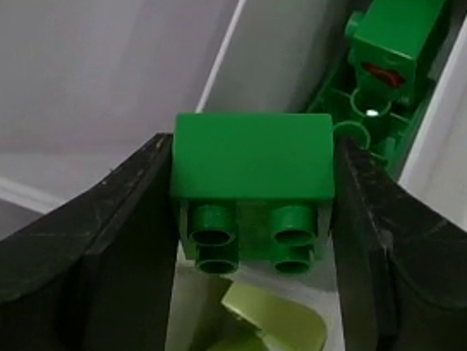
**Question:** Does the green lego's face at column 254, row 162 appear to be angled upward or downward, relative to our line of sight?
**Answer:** Upward.

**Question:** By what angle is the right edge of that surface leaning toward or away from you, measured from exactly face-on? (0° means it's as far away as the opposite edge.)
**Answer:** 2 degrees toward me.

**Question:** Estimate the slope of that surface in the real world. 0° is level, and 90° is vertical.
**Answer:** 34 degrees.

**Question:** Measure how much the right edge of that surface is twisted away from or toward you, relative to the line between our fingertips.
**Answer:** 0 degrees.

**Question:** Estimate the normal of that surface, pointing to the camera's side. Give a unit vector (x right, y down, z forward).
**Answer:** (-0.06, -0.42, -0.90)

